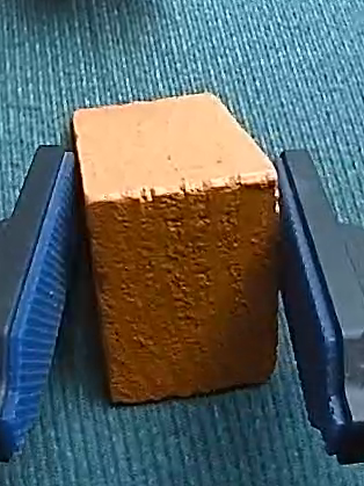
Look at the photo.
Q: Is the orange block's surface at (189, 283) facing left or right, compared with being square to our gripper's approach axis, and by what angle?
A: Right by 7°.
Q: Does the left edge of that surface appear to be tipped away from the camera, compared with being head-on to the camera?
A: Nope.
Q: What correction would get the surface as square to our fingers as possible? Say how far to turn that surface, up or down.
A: Turn it down by 8°.
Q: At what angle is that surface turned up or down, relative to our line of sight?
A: Down by 31°.
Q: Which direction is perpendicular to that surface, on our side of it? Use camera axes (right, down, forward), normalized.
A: [0.14, 0.46, -0.87]
